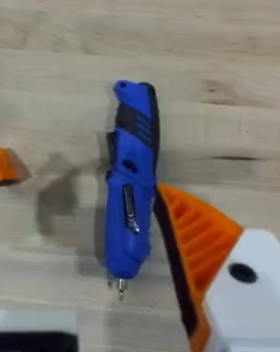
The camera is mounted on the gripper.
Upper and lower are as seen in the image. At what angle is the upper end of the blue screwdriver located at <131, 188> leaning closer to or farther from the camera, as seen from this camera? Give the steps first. Ends: upper <140, 81>; lower <121, 298>
Axis, lower to upper (right, down, forward): x=0.08, y=-1.00, z=0.05
Result: Farther by 1 degree.
